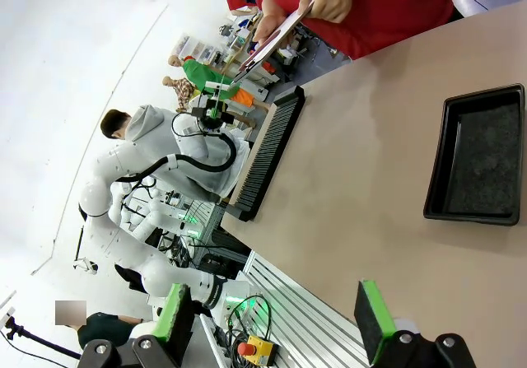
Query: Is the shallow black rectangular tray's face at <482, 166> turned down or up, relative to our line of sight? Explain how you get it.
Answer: Normal (right, down, forward): [-0.86, -0.40, -0.32]
Result: up
